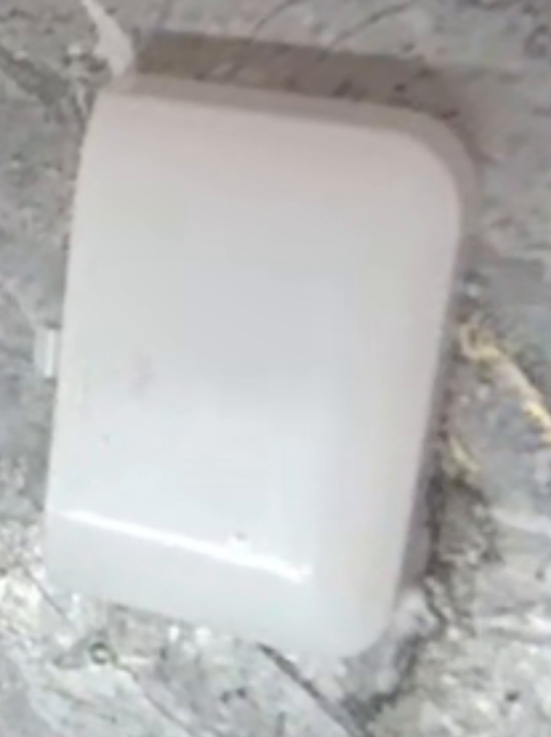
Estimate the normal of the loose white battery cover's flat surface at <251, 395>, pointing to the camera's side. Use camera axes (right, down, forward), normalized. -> x=-0.16, y=0.30, z=-0.94
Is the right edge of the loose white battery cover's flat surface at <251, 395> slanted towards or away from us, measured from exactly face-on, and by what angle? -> 10 deg towards.
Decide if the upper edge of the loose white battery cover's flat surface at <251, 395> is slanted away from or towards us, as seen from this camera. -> Towards.
